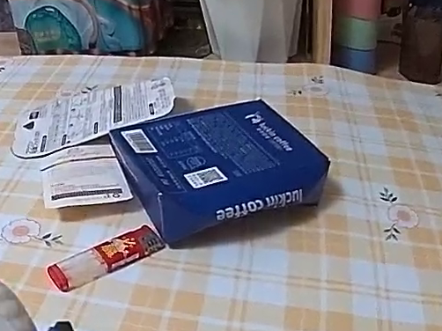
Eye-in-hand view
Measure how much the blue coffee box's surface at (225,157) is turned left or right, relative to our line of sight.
3 degrees right
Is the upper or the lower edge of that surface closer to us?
Lower
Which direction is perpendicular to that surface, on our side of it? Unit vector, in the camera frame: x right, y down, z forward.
(0.03, -0.83, -0.56)
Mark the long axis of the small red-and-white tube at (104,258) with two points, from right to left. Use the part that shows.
(159,233) and (49,283)
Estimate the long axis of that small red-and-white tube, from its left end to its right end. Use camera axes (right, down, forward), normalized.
(0.77, -0.34, 0.54)
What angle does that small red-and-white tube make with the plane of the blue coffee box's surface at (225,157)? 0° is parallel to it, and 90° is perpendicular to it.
1 degree
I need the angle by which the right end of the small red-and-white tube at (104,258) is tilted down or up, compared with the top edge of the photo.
24 degrees up
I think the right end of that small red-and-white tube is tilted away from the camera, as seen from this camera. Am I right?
Yes
